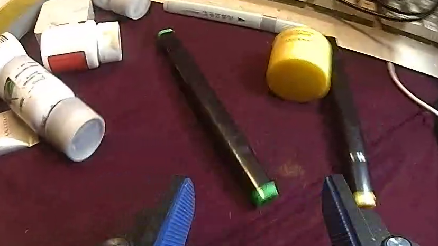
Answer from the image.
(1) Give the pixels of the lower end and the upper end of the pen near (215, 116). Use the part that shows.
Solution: (272, 199) and (161, 30)
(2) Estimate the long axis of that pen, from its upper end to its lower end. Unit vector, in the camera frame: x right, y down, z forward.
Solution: [0.46, 0.70, -0.54]
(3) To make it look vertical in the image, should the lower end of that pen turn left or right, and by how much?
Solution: turn it left by 33°
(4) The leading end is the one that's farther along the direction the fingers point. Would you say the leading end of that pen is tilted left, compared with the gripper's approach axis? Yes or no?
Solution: yes
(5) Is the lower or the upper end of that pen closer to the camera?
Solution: lower
